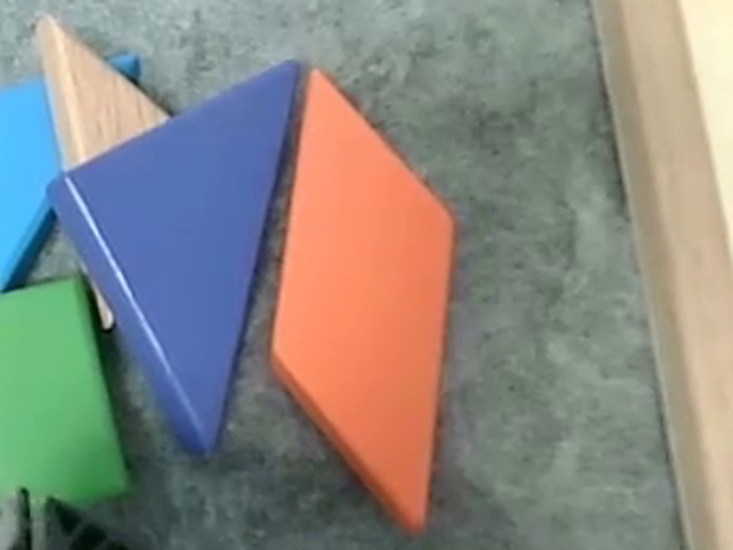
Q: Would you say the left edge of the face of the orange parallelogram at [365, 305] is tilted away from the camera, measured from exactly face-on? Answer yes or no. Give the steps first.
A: Normal (right, down, forward): [0.15, -0.33, -0.93]
Result: No.
